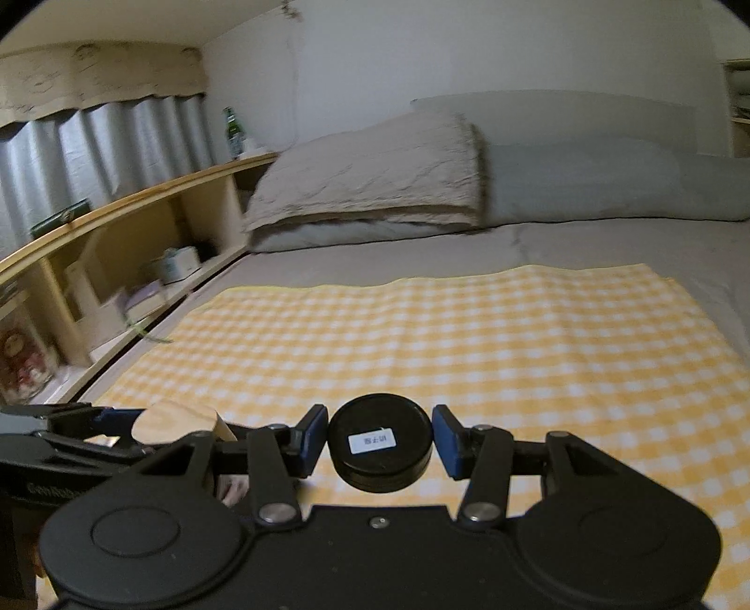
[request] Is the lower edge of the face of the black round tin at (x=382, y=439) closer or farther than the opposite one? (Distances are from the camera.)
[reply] closer
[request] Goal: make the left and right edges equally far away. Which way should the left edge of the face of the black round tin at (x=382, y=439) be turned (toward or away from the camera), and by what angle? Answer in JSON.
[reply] {"turn": "toward", "degrees": 8}
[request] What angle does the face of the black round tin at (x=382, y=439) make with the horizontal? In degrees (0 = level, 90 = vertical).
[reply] 9°
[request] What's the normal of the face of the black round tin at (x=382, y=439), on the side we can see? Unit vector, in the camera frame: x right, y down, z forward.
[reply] [-0.12, -0.83, -0.55]
